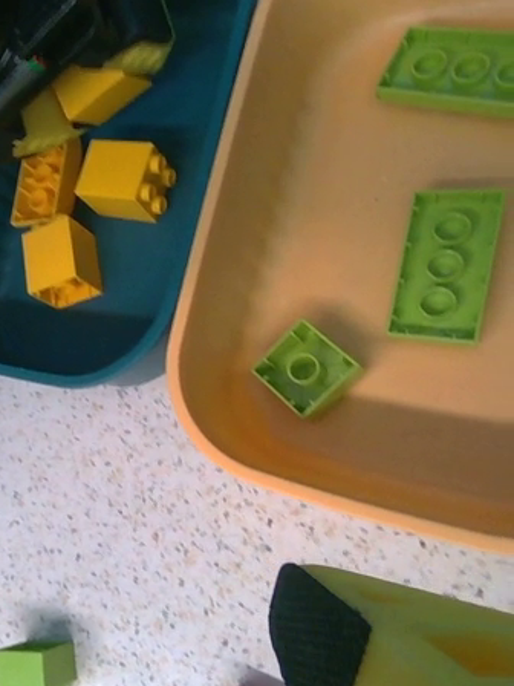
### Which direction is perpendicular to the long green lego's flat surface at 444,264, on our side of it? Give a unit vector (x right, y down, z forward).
[-0.24, -0.24, -0.94]

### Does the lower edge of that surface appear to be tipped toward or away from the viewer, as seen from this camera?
Toward the viewer

